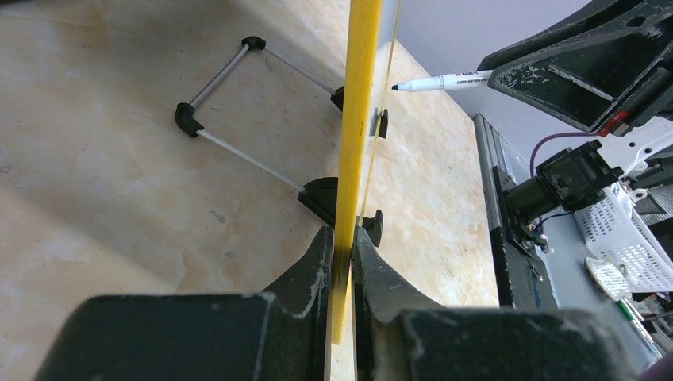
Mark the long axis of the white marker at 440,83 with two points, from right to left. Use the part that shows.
492,78 and 392,88
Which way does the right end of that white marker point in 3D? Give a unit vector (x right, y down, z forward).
(0.99, -0.11, -0.01)
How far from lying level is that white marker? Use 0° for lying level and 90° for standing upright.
43 deg
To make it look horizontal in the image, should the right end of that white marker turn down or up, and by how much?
turn it 6 deg down
